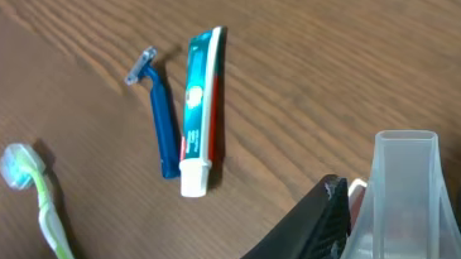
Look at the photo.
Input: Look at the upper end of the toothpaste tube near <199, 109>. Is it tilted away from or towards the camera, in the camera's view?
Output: away from the camera
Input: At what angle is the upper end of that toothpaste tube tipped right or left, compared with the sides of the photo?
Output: right by 4°
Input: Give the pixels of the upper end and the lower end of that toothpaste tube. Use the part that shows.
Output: <206, 25> and <193, 196>
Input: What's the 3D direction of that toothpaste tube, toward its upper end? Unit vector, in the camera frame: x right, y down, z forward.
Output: (0.00, -0.91, 0.41)
